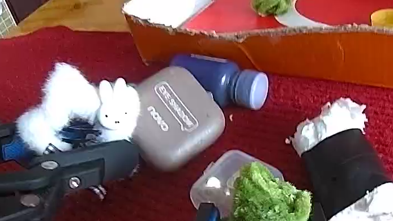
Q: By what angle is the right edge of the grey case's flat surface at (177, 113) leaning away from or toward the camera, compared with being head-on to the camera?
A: away by 12 degrees
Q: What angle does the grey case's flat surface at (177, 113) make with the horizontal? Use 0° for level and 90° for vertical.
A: 42 degrees
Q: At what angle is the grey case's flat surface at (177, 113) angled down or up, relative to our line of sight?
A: up by 21 degrees
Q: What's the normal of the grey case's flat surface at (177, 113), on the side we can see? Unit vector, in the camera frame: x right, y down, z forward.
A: [0.25, -0.36, -0.90]
